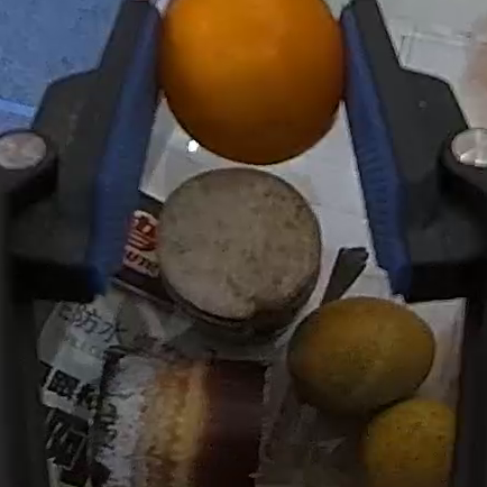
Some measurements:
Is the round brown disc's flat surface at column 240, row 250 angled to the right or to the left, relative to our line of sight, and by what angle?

Right by 5°

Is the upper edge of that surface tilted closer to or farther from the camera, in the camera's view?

Farther

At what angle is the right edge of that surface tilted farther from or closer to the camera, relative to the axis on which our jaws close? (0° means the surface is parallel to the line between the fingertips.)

Farther by 4°

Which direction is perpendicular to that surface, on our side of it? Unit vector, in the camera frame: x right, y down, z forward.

(0.08, -0.28, -0.96)

